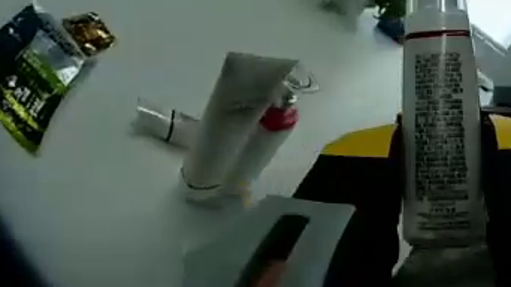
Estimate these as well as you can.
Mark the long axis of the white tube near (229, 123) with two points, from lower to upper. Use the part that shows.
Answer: (194, 202) and (271, 45)
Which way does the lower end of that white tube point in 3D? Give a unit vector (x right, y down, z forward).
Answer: (-0.39, 0.62, 0.68)
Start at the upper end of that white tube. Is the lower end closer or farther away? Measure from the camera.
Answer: farther away
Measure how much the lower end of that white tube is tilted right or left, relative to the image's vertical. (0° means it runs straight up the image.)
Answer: 26° left
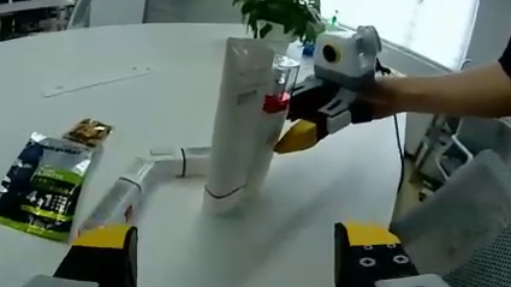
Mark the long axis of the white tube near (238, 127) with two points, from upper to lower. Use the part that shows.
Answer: (257, 40) and (218, 214)
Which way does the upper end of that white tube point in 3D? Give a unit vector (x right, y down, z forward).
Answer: (0.22, -0.83, -0.51)
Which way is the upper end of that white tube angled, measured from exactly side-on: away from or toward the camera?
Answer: toward
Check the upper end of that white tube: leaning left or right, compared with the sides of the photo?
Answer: right
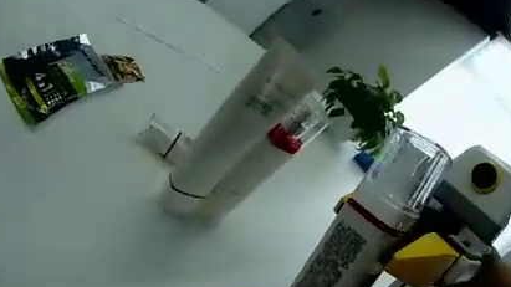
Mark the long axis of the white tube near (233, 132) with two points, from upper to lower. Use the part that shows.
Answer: (302, 57) and (173, 214)
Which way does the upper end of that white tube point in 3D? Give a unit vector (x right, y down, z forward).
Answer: (0.62, -0.68, -0.39)
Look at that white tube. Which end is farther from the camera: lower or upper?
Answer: lower
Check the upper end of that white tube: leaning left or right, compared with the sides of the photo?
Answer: right
